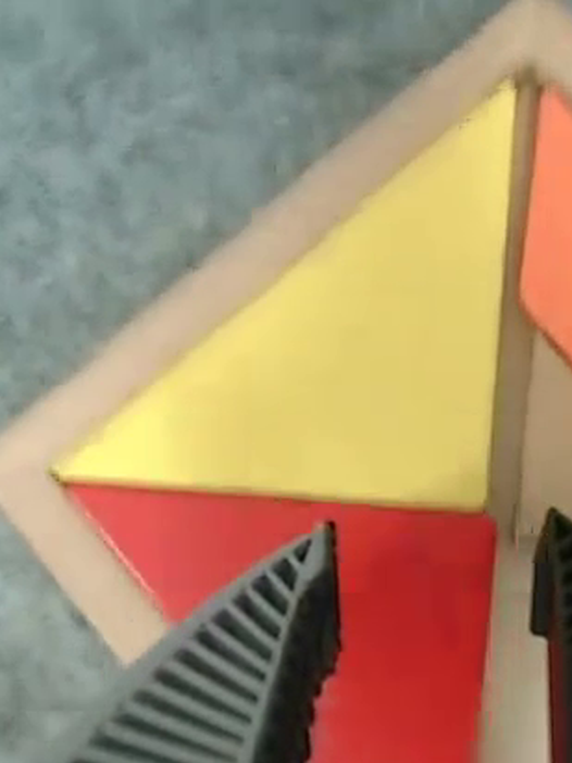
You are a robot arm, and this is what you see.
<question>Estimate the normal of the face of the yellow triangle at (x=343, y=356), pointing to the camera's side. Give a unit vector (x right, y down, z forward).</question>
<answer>(-0.21, -0.13, -0.97)</answer>
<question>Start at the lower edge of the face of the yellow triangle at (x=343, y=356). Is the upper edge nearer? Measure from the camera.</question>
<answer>no</answer>
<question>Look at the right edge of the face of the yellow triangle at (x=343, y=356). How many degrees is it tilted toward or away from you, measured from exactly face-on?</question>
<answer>8 degrees toward me</answer>
